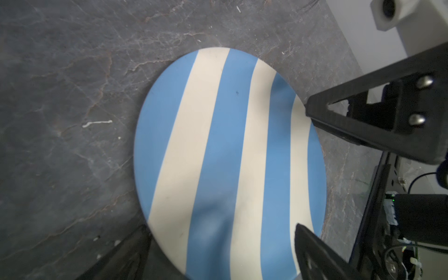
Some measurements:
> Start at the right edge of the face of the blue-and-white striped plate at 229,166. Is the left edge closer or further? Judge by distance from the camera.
closer
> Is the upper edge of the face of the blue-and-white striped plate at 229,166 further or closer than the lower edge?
further
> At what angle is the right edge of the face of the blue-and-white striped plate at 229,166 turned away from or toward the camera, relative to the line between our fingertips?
away from the camera by 29°
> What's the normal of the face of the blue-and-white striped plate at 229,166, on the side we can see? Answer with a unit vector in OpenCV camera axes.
(0.51, -0.26, -0.82)
